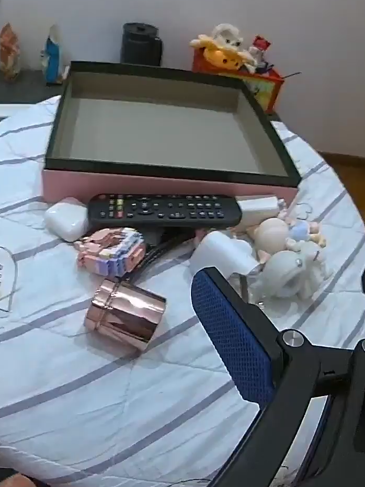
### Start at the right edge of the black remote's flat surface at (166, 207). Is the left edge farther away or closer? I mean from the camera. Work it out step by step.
Normal (right, down, forward): [0.15, -0.69, -0.71]
Result: Closer

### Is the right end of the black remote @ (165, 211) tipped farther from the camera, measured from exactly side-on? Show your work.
Ends: right (241, 209); left (88, 211)
Axis, left to right (right, down, forward): [0.98, 0.00, 0.21]
Result: Yes

